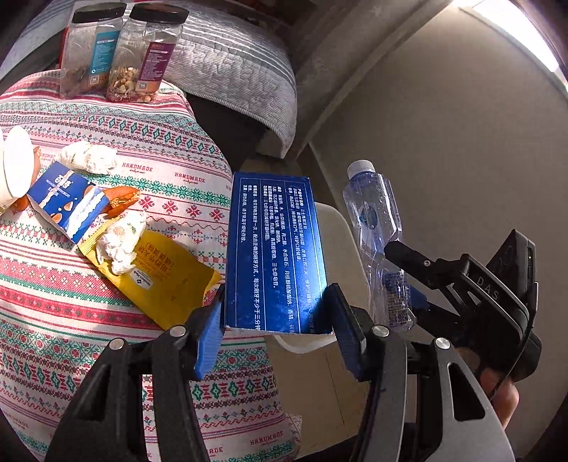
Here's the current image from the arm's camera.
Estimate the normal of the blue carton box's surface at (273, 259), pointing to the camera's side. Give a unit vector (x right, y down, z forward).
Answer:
[0.17, -0.44, -0.88]
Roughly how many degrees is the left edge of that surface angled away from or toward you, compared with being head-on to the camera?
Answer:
toward by 8°
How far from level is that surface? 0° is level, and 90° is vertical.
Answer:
24°
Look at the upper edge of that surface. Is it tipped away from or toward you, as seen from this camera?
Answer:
away
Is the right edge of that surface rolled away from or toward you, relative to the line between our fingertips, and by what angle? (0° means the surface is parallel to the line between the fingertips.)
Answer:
away by 8°
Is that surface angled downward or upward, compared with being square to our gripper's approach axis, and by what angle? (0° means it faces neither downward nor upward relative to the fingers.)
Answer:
up by 41°
